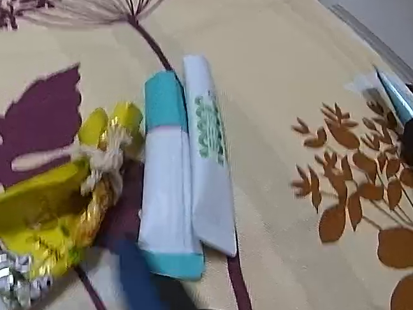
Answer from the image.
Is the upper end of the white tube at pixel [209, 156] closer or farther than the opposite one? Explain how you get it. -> Ends: upper [195, 54]; lower [214, 258]
Axis, lower to upper (right, down, forward): [-0.08, -0.81, 0.57]
Result: farther
